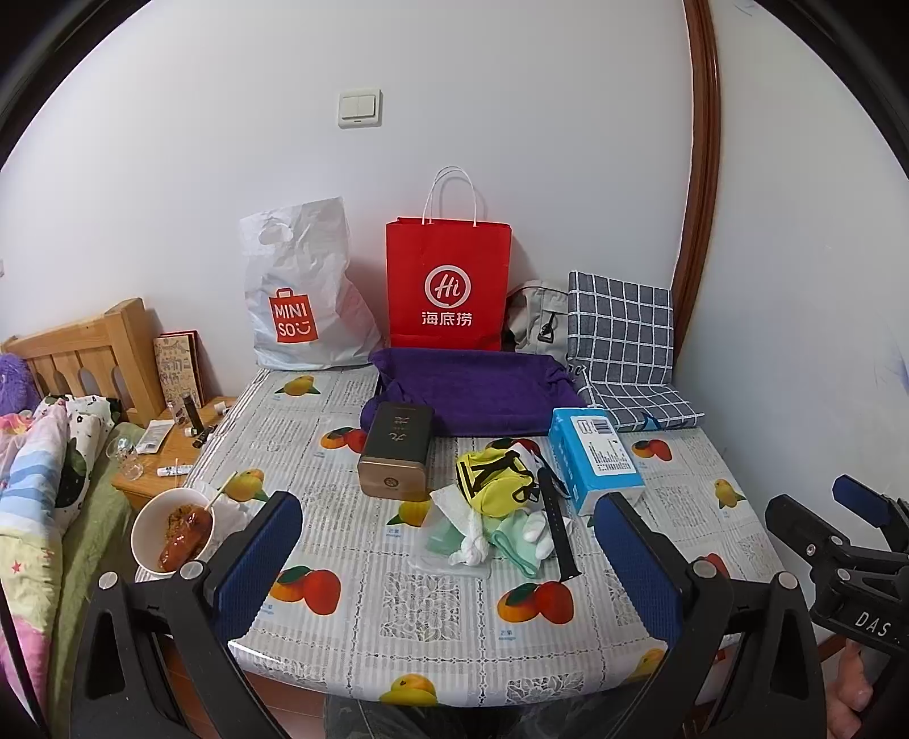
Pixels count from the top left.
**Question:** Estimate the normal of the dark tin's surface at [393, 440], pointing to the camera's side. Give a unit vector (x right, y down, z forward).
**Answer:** [0.06, -0.86, -0.51]

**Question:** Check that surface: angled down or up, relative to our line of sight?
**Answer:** up

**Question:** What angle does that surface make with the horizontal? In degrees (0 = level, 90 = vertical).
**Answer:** 1 degree

